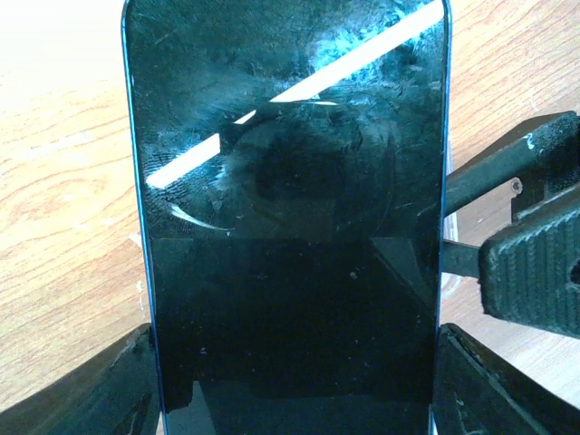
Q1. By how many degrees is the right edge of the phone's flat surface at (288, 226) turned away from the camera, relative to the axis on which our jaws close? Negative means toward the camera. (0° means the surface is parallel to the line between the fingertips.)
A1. 3

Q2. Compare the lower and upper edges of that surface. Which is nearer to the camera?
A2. The upper edge

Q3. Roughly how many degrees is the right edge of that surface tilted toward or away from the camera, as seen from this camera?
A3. 1° away from the camera

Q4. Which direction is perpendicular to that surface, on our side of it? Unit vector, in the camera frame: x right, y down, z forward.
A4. x=0.03, y=0.19, z=-0.98

